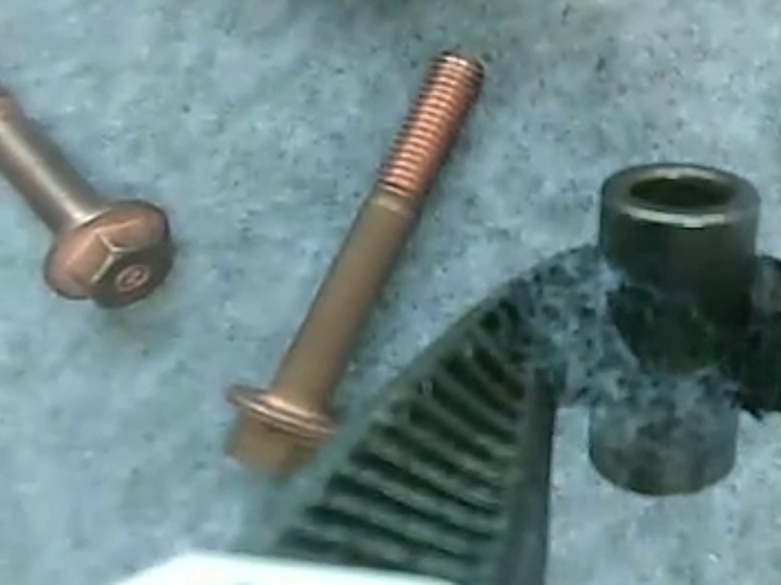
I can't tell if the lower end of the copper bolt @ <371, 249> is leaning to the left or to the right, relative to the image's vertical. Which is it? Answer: To the left.
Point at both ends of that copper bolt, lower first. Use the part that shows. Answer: <262, 469> and <467, 55>
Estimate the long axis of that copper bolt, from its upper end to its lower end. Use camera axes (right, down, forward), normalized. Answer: [-0.40, 0.92, 0.02]
